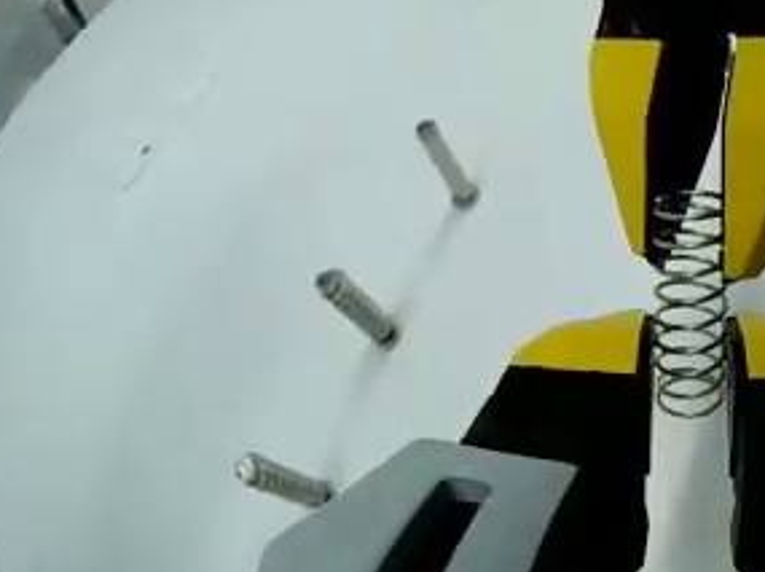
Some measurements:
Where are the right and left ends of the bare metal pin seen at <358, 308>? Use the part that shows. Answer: <396, 341> and <322, 272>
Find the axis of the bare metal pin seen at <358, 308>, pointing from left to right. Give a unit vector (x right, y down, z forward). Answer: x=0.47, y=0.48, z=0.74
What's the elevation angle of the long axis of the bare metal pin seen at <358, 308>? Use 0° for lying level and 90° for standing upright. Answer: 88 degrees
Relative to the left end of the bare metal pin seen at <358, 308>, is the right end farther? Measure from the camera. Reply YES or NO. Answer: YES
